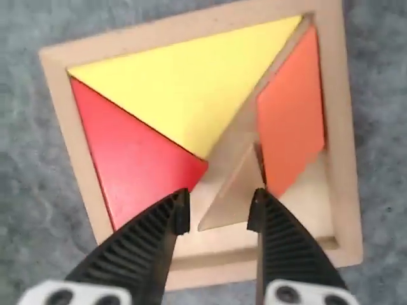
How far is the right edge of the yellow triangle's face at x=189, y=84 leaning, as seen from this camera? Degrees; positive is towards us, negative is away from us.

8

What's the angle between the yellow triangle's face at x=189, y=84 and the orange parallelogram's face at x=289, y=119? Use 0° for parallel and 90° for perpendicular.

1 degree.

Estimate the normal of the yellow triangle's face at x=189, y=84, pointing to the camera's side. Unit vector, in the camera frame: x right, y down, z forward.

x=-0.09, y=0.19, z=-0.98

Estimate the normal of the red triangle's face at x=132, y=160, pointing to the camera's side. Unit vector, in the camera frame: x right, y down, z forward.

x=-0.08, y=0.21, z=-0.97

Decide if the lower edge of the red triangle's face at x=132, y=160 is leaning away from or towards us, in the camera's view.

Away.

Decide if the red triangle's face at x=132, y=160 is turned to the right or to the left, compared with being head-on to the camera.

Left.

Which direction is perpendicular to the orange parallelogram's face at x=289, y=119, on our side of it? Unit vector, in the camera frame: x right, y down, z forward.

x=-0.09, y=0.21, z=-0.97

